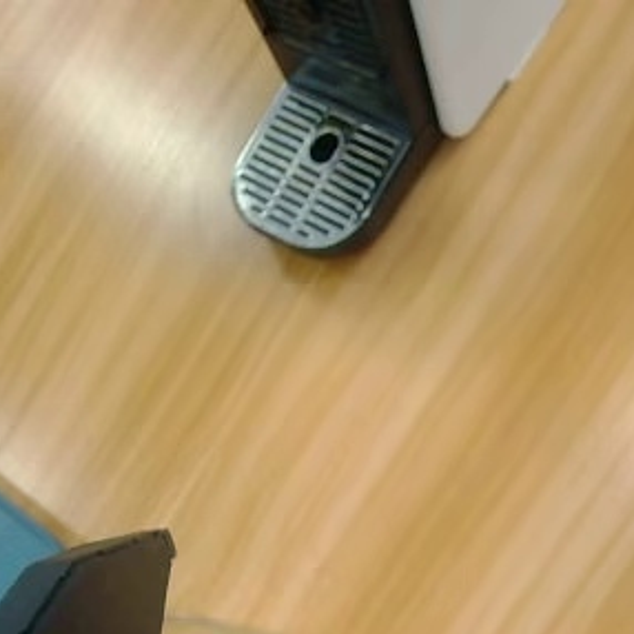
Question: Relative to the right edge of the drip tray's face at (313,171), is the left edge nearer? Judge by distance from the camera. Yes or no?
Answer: No

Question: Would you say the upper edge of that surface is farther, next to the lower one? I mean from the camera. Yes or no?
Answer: Yes

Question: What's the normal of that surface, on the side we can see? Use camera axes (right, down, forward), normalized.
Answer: (-0.37, -0.41, -0.84)

